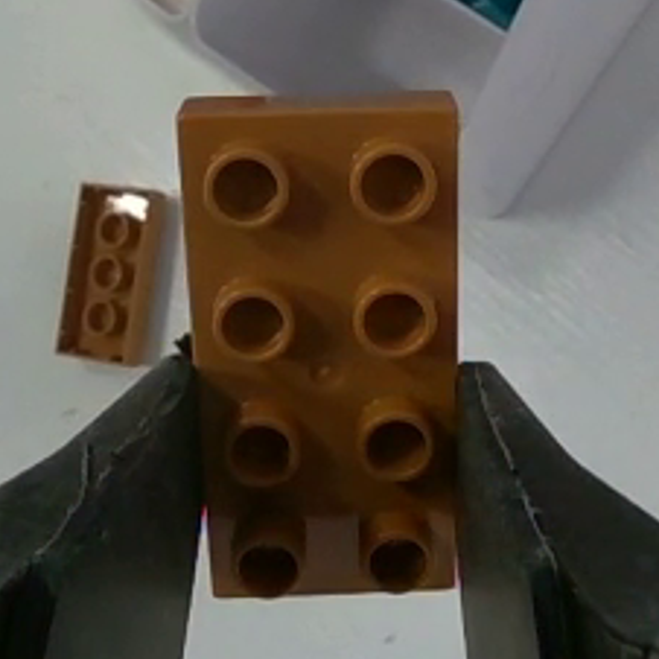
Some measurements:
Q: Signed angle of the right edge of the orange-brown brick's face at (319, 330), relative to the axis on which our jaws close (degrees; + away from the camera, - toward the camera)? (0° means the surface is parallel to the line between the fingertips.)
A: 1
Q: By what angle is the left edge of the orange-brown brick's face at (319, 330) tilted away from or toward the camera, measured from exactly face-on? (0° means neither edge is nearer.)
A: 2° away from the camera
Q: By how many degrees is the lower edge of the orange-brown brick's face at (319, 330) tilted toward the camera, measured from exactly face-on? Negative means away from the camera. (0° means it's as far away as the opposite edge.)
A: -19
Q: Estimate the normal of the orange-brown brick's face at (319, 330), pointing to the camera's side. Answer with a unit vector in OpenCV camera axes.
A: x=-0.03, y=0.32, z=-0.95
